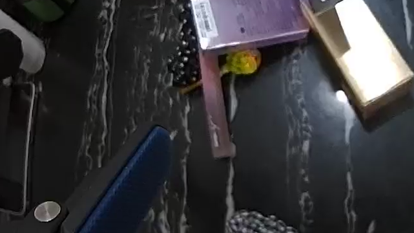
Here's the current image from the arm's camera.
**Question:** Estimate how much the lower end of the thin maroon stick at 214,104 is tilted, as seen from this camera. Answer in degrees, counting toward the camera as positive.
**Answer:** 13

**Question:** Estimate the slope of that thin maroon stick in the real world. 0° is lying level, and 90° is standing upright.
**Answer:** 6°

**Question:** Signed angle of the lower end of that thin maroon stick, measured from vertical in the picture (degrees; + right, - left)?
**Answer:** 9

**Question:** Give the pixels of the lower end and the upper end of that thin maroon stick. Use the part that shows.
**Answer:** 224,158 and 206,49

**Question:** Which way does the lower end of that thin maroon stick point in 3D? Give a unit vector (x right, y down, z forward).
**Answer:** (0.14, 0.97, -0.19)

